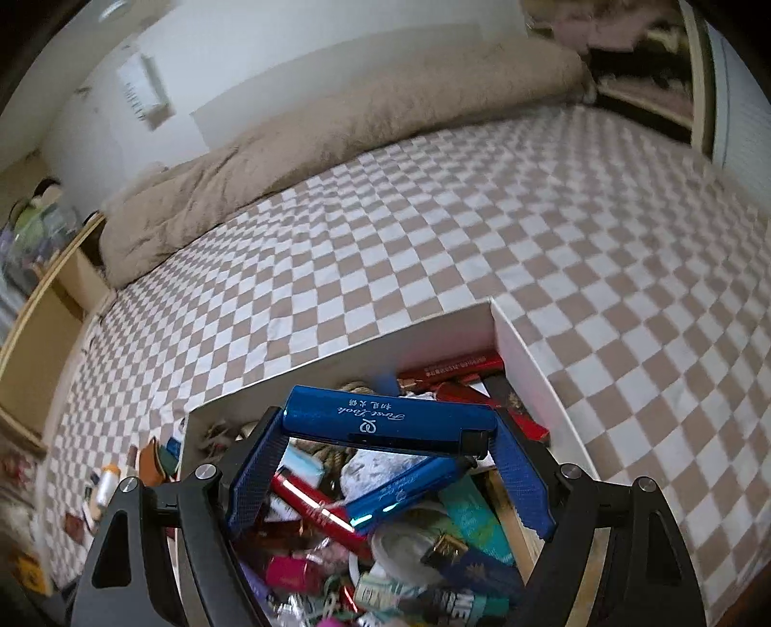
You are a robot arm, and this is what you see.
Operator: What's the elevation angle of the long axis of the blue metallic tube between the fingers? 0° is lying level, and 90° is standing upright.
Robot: 19 degrees
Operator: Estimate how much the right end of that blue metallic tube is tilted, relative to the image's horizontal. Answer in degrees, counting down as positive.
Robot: 8
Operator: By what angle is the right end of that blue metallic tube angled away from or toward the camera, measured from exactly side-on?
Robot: 0 degrees
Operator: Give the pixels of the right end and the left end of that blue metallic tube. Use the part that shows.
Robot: (x=496, y=434) and (x=283, y=406)
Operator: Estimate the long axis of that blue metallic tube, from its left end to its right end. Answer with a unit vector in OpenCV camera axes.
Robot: x=0.99, y=0.12, z=-0.07
